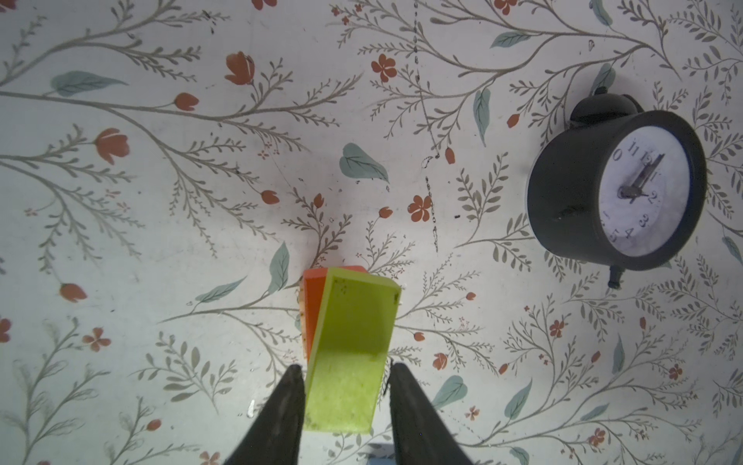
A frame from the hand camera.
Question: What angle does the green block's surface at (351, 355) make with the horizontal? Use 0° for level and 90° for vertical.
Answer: 1 degree

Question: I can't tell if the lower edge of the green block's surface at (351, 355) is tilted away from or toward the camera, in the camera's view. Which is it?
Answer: Away from the camera

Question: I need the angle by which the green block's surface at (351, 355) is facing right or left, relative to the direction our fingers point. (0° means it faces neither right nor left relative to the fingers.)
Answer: Right by 11 degrees

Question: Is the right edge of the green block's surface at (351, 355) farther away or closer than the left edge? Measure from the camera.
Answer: Farther away

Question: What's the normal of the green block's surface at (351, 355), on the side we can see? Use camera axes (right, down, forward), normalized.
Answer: x=0.27, y=0.10, z=-0.96

